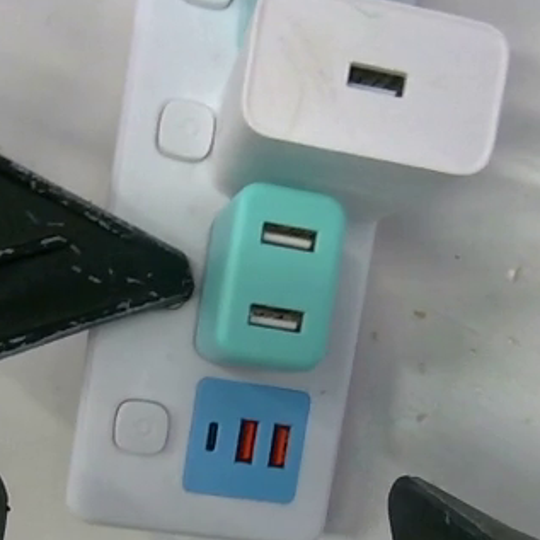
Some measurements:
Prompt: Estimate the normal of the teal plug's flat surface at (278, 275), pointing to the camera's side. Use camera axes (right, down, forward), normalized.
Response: [0.16, -0.01, -0.99]

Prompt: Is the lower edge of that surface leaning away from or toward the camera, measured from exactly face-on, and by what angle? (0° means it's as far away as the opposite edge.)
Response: 0 degrees

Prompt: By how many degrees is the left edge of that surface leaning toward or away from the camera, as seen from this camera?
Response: toward the camera by 10 degrees

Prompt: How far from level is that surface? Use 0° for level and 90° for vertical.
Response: 38 degrees

